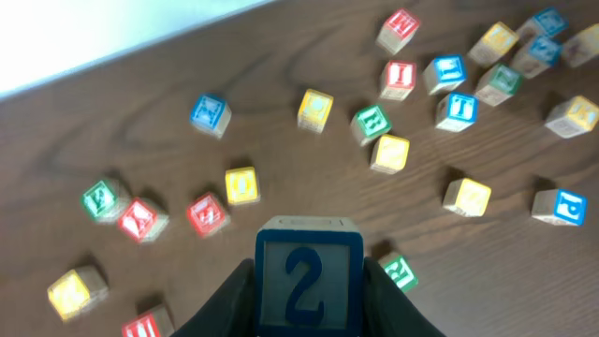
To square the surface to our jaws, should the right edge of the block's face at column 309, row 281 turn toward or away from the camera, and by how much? Turn it 3° away from the camera.
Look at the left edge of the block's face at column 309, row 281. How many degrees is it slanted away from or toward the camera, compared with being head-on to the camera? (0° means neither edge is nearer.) 2° away.
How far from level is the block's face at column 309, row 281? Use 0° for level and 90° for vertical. 8°.
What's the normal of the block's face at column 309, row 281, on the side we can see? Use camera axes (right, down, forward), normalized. [-0.06, -0.07, -1.00]
